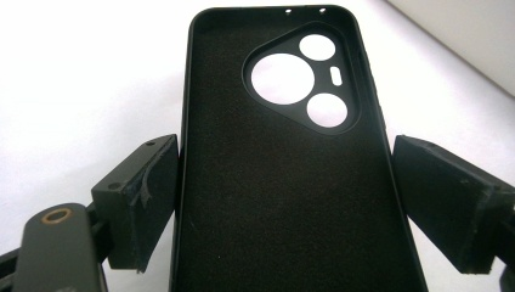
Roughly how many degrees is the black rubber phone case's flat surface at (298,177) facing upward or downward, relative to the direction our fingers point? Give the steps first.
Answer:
Normal (right, down, forward): x=0.01, y=-0.42, z=-0.91
Fingers: x=0.00, y=-0.30, z=0.95
Result: Up by 42°.
